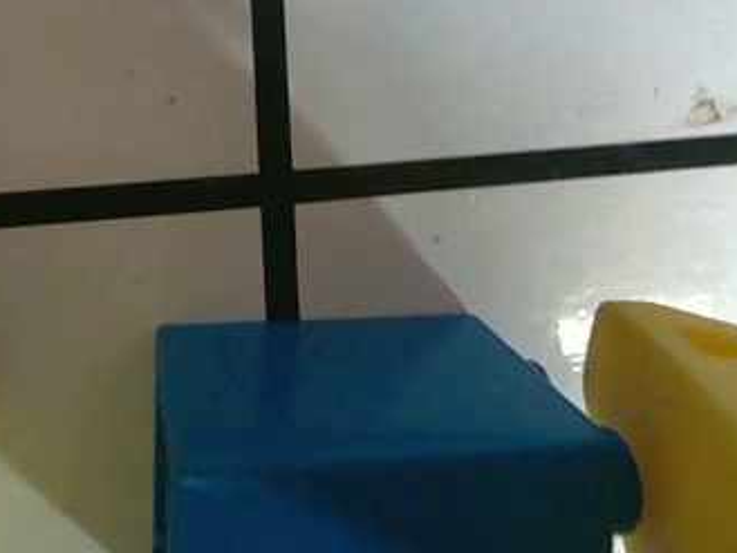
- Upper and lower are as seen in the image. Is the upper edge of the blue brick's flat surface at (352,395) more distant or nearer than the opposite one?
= More distant.
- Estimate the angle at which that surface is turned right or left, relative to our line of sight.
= 2 deg right.
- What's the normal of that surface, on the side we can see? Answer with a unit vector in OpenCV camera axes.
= [0.01, -0.97, -0.24]
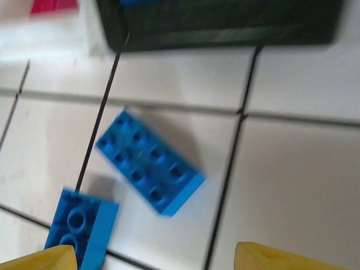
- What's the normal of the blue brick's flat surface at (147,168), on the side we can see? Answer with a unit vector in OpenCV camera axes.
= [-0.32, -0.30, -0.90]
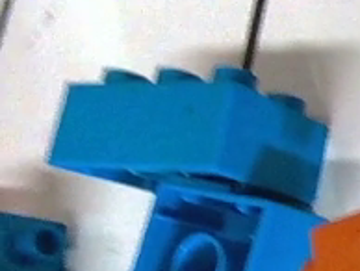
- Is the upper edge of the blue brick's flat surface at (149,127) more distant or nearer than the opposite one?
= More distant.
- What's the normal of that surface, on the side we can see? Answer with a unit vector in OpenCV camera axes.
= [-0.71, -0.27, -0.65]
